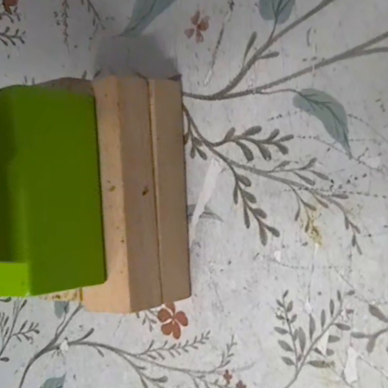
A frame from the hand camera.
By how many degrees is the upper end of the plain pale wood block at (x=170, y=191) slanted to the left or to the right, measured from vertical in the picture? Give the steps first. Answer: Ends: upper (x=164, y=79); lower (x=176, y=301)
Result: to the left by 3°
